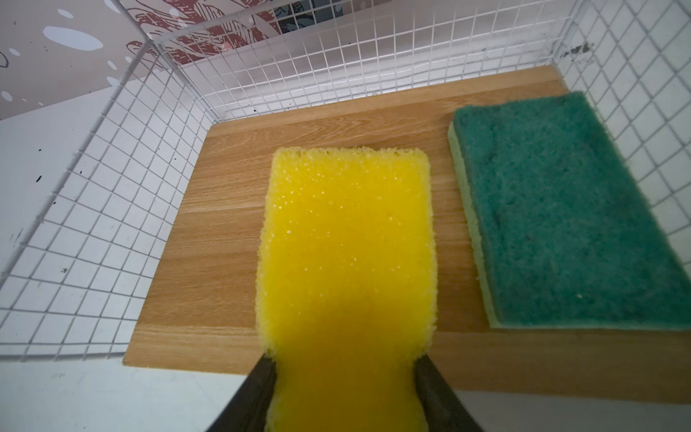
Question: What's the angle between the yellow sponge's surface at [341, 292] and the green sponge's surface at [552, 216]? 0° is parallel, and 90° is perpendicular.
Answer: 13°

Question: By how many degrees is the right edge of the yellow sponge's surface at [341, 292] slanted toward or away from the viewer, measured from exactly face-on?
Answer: toward the viewer by 5°

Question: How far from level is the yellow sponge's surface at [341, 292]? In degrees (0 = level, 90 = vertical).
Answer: 13°

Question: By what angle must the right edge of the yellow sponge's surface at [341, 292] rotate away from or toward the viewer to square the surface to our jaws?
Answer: turn it away from the viewer by 4°

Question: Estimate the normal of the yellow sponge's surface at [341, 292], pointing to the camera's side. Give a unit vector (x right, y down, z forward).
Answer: x=-0.06, y=-0.30, z=-0.95

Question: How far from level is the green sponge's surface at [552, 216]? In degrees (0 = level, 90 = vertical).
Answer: 1°

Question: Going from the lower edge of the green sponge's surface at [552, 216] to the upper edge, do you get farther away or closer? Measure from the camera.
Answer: farther away

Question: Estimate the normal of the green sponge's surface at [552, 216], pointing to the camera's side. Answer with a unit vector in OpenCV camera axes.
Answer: x=-0.22, y=-0.45, z=-0.87

